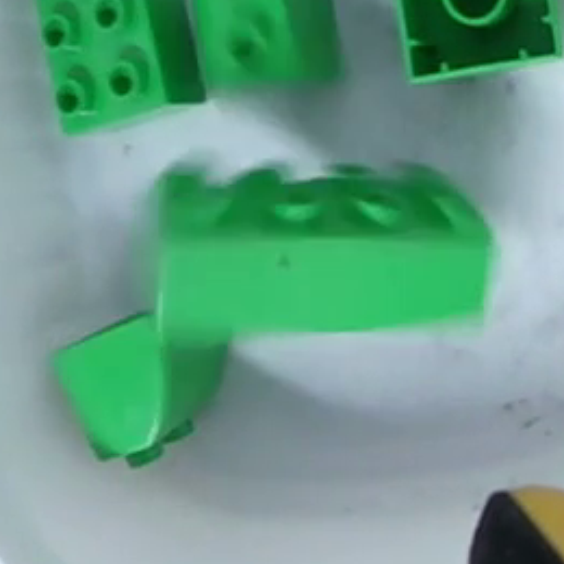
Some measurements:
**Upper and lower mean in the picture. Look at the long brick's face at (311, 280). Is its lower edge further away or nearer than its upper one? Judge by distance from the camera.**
further away

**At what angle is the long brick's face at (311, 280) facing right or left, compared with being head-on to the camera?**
left by 5 degrees

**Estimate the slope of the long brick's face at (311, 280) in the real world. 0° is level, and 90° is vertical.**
23 degrees

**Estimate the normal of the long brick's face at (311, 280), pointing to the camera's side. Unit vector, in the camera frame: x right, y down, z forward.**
x=-0.10, y=0.43, z=-0.90

